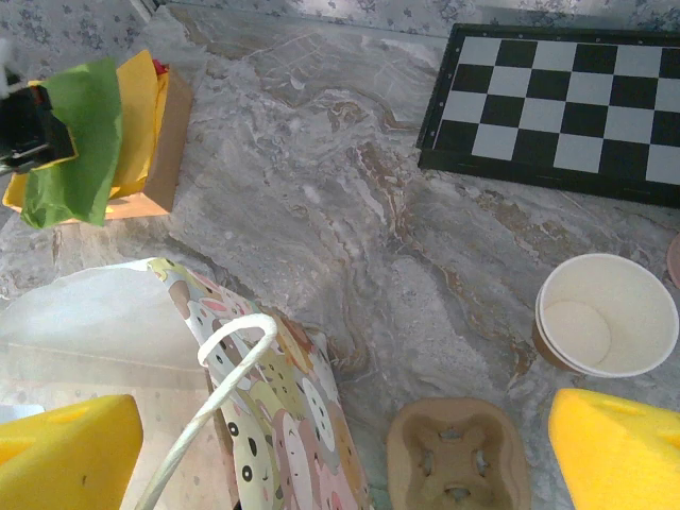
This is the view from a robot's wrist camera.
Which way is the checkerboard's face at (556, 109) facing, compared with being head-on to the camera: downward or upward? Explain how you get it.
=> Normal (right, down, forward): x=-0.23, y=-0.36, z=-0.91
Result: up
